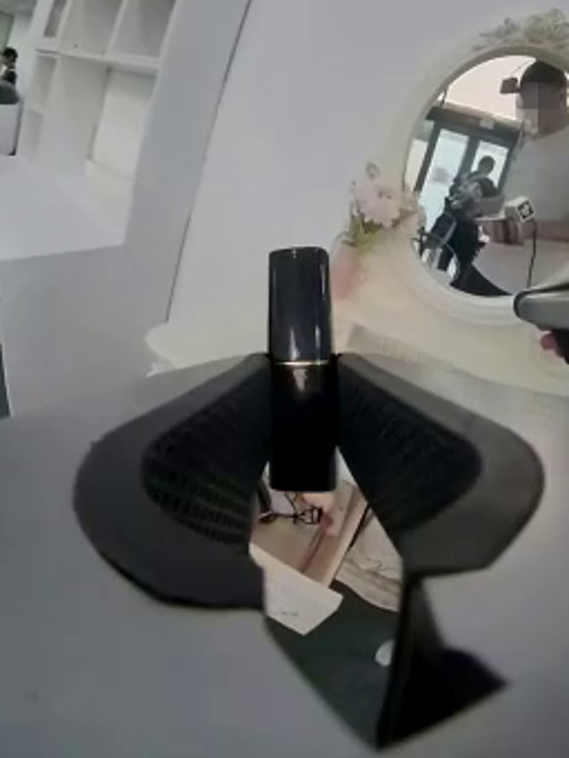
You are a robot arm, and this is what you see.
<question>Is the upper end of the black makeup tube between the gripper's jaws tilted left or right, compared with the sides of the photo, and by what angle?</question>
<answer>2° left</answer>
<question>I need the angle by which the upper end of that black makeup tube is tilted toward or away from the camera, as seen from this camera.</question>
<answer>4° toward the camera</answer>
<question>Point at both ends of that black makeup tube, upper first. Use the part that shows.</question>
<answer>298,248 and 307,491</answer>
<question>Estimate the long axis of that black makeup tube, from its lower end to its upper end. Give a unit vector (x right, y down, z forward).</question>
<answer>[-0.03, -0.99, -0.10]</answer>
